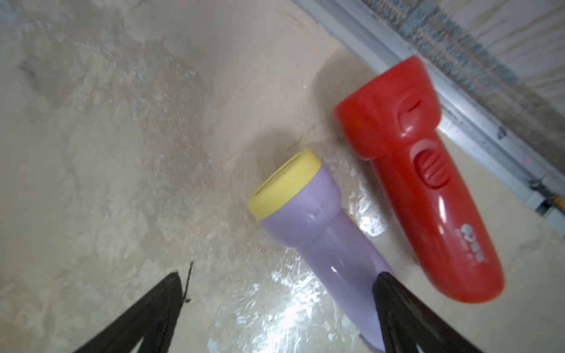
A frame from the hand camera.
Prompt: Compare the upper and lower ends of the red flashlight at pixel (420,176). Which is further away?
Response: The lower end.

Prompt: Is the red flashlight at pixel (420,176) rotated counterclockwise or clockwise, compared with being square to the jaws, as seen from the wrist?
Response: Counterclockwise.

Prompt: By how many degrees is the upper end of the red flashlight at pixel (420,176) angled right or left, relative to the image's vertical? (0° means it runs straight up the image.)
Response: Left by 25°.

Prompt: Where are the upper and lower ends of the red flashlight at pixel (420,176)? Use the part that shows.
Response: (374,79) and (478,302)

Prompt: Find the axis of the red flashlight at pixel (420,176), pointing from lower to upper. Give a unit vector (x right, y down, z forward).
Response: (-0.49, -0.87, -0.10)

